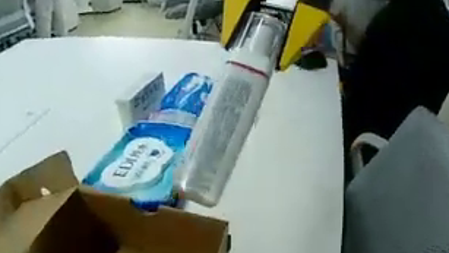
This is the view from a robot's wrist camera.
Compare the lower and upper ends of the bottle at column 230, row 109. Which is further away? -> upper
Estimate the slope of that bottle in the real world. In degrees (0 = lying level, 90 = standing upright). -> 40°
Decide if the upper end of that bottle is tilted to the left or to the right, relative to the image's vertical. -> right
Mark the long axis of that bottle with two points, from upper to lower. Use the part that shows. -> column 268, row 16 and column 190, row 202
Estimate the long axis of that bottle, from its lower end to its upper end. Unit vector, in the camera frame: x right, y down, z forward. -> (0.38, -0.90, 0.20)
